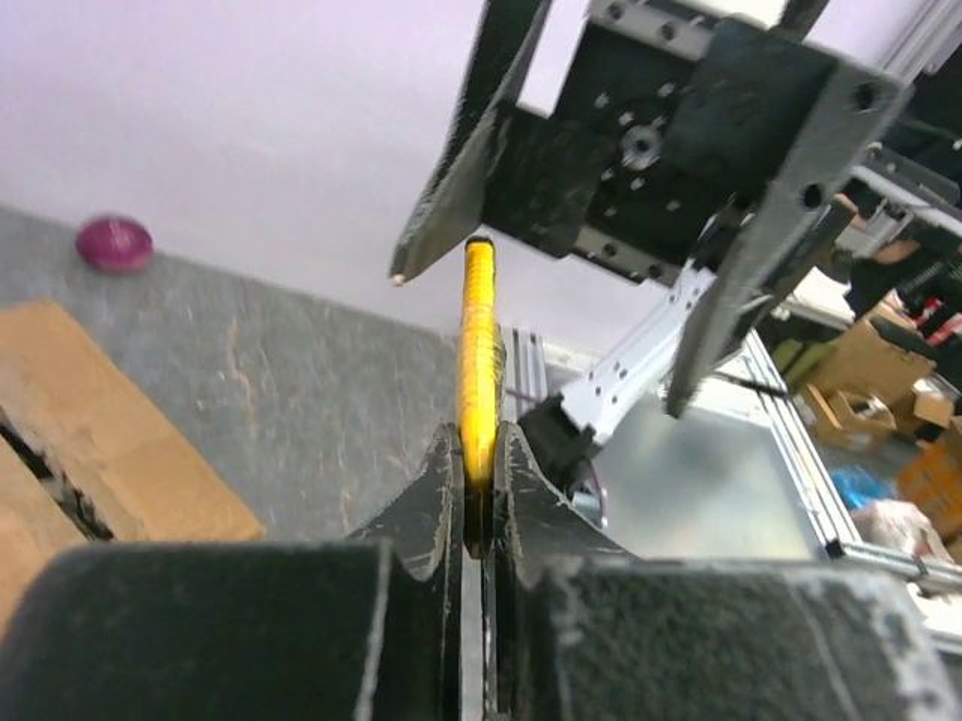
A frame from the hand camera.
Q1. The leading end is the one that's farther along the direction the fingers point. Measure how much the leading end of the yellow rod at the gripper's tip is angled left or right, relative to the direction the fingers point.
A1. 0 degrees

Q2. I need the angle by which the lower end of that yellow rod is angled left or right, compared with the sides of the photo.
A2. 1 degree left

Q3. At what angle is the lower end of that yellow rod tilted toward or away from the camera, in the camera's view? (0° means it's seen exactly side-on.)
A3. 50 degrees toward

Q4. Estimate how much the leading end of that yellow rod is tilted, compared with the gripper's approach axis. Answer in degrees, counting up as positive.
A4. -7

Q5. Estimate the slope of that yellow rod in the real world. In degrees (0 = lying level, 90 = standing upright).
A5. 0 degrees

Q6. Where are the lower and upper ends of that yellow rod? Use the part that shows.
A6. [476, 490] and [482, 238]

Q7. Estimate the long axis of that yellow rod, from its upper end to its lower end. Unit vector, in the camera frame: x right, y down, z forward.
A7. [-0.01, 0.67, -0.74]

